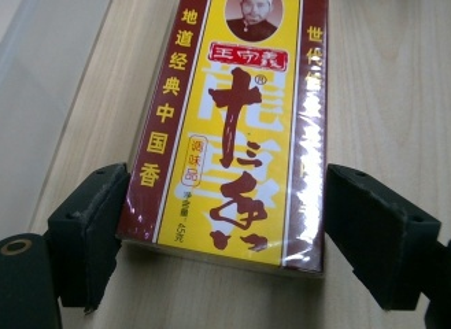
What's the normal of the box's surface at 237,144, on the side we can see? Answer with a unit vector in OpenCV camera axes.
x=0.05, y=-0.34, z=-0.94
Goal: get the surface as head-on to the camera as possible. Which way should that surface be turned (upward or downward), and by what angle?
turn it down by 24 deg
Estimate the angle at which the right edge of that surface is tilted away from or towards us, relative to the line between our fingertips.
towards by 1 deg
